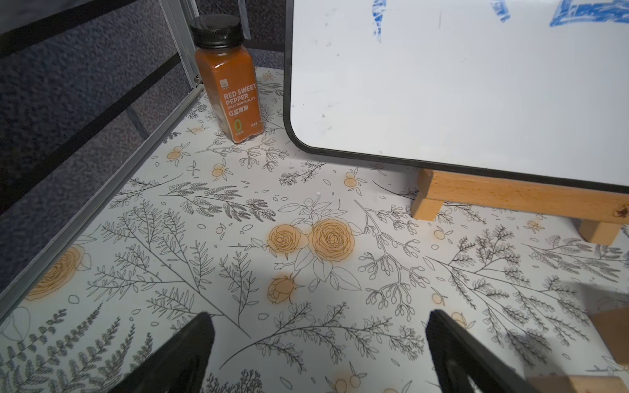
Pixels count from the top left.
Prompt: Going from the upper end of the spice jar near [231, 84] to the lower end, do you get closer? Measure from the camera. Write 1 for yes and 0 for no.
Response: 0

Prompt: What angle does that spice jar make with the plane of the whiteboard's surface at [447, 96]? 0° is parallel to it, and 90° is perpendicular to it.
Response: 23°.

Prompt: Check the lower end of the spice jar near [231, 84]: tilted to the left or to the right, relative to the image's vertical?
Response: Right.

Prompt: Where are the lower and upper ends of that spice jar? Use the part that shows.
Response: [246, 141] and [212, 14]

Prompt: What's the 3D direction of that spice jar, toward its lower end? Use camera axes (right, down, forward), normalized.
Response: x=0.00, y=0.65, z=0.76

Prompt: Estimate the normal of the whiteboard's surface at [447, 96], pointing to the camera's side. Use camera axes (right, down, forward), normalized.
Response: x=-0.10, y=0.45, z=-0.89

